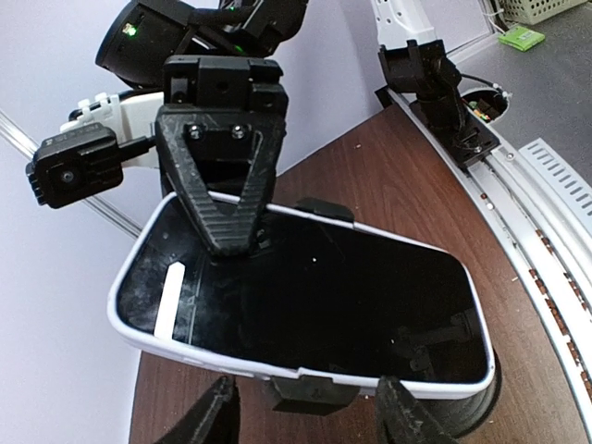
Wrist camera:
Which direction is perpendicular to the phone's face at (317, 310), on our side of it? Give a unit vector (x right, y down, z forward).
[0.20, -0.68, -0.71]
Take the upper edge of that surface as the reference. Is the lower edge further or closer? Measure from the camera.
Closer.
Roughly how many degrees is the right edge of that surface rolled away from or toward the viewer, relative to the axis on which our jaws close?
13 deg away from the viewer.
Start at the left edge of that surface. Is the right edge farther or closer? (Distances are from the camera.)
Farther.
